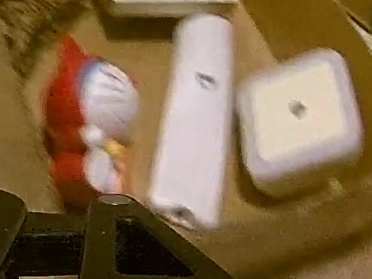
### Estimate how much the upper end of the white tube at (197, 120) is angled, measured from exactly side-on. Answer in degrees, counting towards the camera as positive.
-40

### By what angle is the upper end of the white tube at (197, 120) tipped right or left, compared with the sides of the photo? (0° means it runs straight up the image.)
8° right

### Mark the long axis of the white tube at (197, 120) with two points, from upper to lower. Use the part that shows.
(206, 14) and (178, 226)

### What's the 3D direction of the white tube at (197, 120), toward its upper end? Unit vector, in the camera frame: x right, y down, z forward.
[0.11, -0.79, 0.60]

